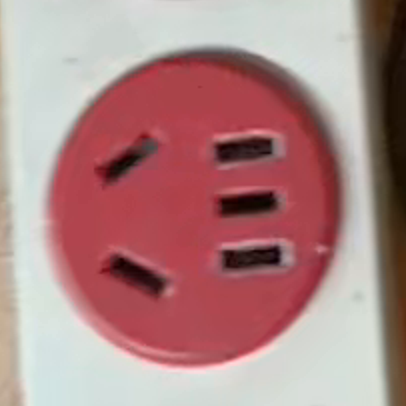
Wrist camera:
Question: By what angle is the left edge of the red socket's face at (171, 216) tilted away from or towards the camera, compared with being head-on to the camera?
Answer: away by 18°

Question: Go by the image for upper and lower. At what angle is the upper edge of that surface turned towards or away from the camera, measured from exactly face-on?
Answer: towards by 7°

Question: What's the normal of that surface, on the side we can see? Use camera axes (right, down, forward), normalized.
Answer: [-0.29, 0.10, -0.95]

